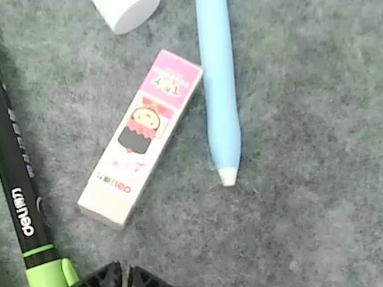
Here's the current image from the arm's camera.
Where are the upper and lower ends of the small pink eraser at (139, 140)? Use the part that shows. (185, 57) and (96, 218)
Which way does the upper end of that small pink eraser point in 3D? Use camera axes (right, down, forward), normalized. (0.44, -0.83, 0.35)
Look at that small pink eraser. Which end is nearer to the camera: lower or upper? lower
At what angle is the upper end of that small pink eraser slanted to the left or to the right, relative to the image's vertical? right by 29°
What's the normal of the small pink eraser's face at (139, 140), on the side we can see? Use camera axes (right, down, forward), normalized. (0.19, -0.29, -0.94)
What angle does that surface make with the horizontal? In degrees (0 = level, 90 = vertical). 3°
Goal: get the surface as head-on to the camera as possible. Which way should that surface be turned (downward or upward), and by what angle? turn it down by 18°
